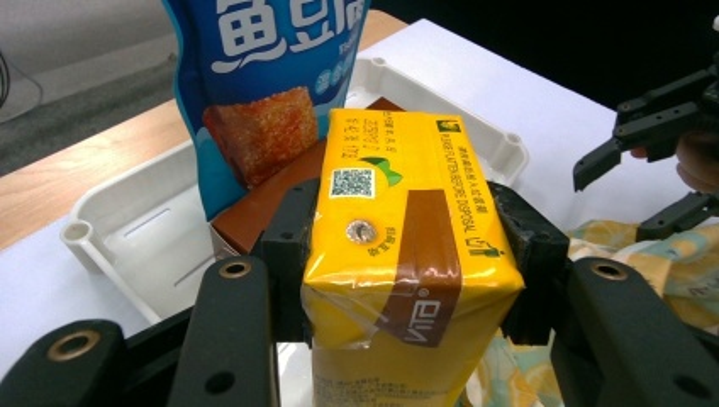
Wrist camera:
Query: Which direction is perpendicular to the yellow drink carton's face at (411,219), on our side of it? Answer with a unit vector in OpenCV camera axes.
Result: x=0.07, y=-0.70, z=-0.71
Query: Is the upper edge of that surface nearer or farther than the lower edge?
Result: Farther.
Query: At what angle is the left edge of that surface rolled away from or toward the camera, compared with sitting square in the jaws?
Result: Toward by 4°.
